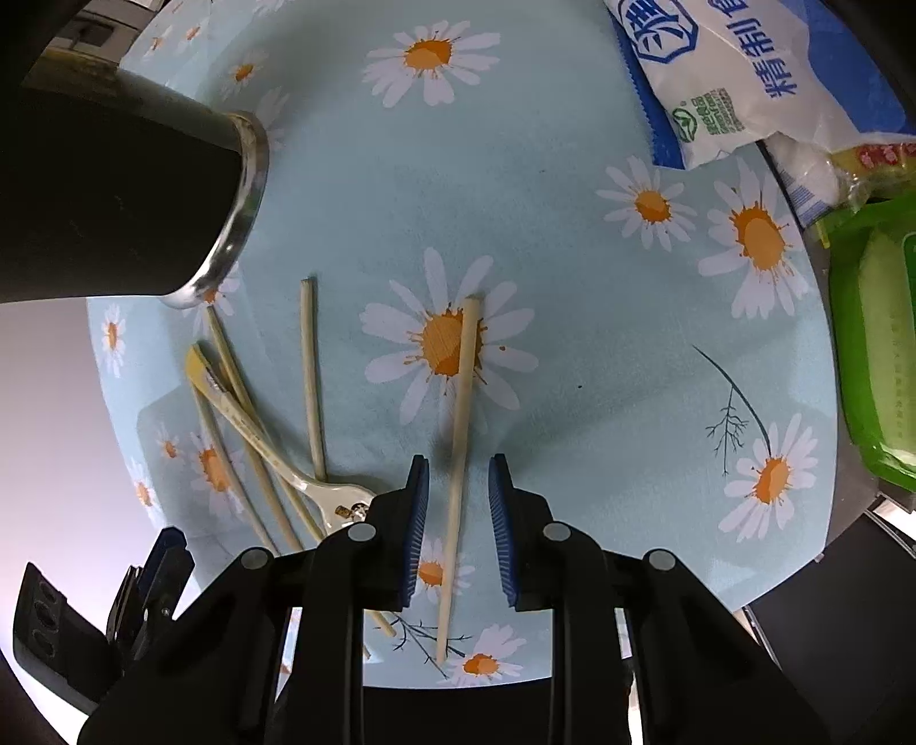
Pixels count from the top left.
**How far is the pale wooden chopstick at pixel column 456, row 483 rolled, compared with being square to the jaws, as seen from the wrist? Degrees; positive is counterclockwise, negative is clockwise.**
-4

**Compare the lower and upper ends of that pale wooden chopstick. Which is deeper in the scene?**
The lower end

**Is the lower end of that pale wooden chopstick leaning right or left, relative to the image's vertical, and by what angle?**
5 deg left

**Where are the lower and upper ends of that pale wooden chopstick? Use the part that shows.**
column 439, row 664 and column 472, row 297

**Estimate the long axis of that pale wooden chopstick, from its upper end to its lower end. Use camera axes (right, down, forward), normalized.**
[-0.08, 0.99, 0.15]

